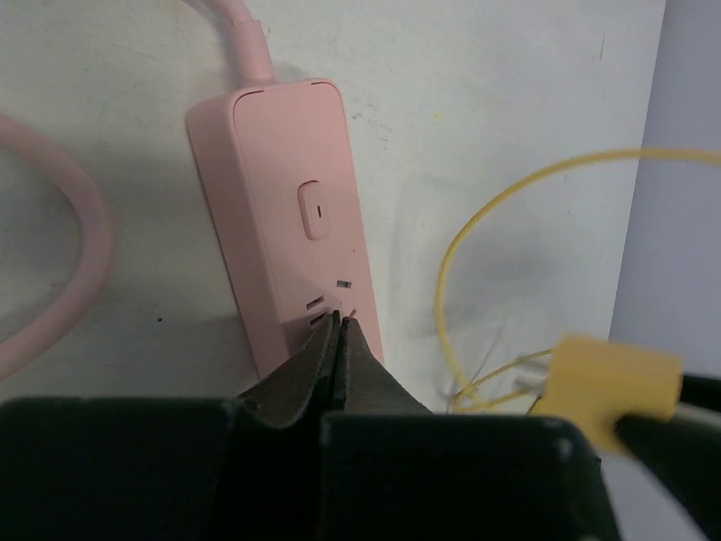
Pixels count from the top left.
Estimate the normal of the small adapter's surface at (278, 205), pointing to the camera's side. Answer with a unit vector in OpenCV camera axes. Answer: (0.74, 0.17, -0.66)
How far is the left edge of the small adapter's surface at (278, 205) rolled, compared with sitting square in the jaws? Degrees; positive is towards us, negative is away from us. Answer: 48
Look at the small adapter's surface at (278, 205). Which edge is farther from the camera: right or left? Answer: Right.
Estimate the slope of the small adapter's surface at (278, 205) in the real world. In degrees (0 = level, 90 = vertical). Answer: 1 deg.
